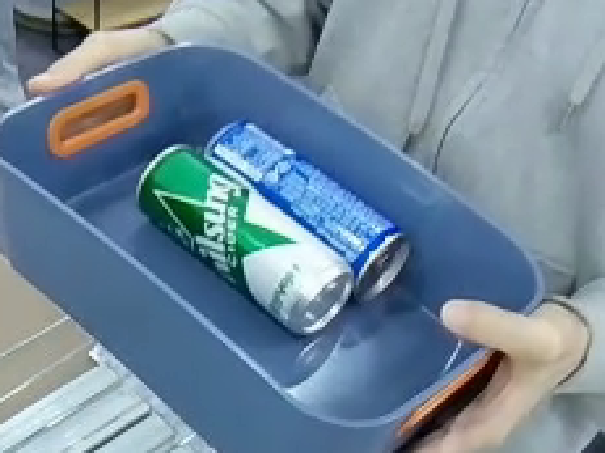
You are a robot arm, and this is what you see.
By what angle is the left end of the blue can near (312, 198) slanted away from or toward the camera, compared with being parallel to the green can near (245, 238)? 1 deg toward the camera
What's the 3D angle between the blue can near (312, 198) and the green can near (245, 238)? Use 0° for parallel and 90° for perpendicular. 2 deg
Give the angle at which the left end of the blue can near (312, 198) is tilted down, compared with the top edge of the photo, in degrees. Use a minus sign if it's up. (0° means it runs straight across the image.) -37
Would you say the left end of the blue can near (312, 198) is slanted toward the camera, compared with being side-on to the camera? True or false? false
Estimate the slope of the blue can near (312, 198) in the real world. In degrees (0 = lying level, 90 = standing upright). 3 deg
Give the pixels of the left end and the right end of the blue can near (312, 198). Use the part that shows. (217, 130) and (403, 269)
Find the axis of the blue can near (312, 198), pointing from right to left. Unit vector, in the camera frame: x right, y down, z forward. x=-0.74, y=-0.57, z=0.36
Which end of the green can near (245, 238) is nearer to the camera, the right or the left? the right end
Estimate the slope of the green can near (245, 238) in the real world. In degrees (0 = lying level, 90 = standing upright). 1 deg
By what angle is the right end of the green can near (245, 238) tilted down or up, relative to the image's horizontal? 37 deg down
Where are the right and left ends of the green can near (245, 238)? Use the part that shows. (340, 311) and (147, 167)
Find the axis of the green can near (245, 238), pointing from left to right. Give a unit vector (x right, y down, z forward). x=0.74, y=0.55, z=-0.38
